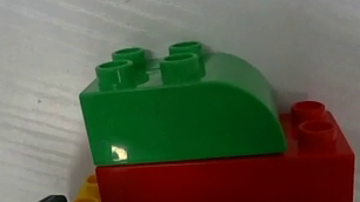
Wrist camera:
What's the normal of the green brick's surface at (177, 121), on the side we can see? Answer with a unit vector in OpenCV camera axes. x=-0.07, y=0.24, z=-0.97
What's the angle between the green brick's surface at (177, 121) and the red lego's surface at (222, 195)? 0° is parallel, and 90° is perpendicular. 2°.
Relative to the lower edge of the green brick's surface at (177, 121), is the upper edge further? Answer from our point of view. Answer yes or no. No.
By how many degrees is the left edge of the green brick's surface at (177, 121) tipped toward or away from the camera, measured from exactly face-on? 4° away.
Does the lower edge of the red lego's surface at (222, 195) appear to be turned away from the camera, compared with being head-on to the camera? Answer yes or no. Yes.
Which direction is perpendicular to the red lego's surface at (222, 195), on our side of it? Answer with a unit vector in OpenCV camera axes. x=-0.08, y=0.27, z=-0.96
